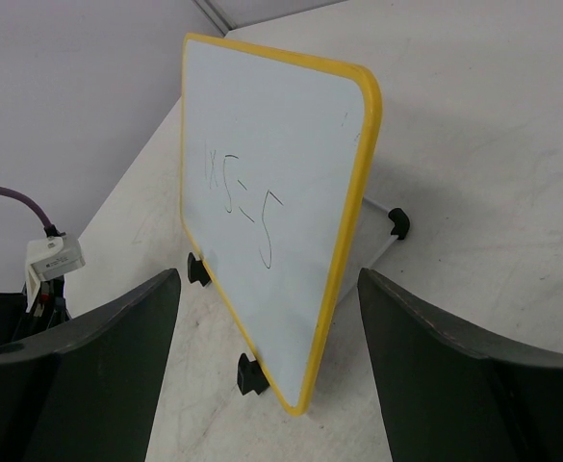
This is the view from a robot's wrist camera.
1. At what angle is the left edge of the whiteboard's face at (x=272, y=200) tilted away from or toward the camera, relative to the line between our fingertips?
63° away from the camera
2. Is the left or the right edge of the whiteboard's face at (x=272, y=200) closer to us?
The right edge
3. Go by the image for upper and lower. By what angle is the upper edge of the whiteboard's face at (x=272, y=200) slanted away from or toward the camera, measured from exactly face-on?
7° toward the camera
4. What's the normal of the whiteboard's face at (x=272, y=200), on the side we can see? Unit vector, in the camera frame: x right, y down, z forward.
(-0.88, 0.09, -0.46)
